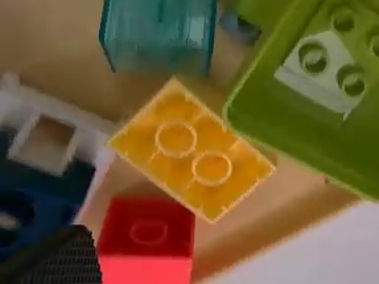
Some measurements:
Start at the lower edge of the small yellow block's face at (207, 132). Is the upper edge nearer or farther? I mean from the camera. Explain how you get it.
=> Normal (right, down, forward): [-0.03, 0.40, -0.92]
Result: nearer
